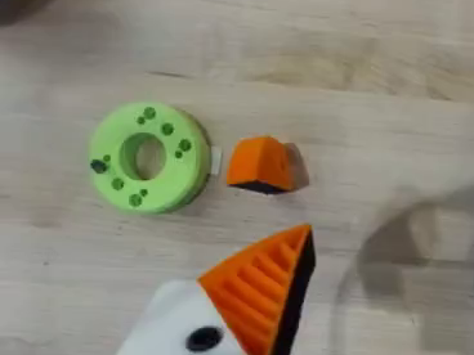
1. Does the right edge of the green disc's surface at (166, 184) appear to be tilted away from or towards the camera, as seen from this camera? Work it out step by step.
Normal (right, down, forward): (-0.37, -0.11, -0.92)
Result: towards the camera
